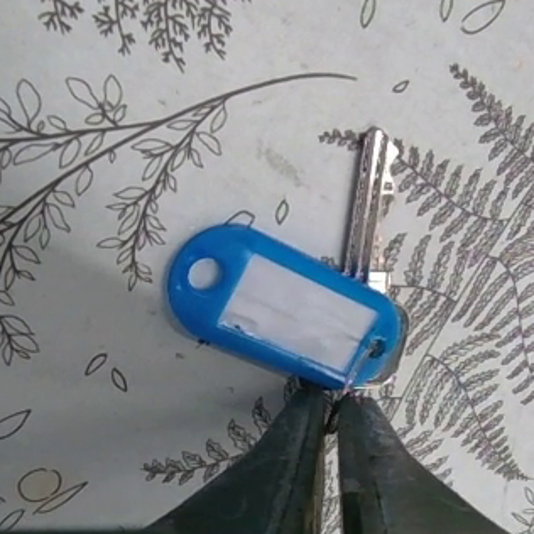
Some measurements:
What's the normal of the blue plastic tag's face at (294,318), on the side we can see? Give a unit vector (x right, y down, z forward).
[0.29, 0.30, -0.91]

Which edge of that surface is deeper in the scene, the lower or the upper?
The lower edge

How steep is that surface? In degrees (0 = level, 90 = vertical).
4 degrees

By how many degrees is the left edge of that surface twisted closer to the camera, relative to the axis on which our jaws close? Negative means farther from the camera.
22

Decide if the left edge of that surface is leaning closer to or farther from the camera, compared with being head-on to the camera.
Closer to the camera

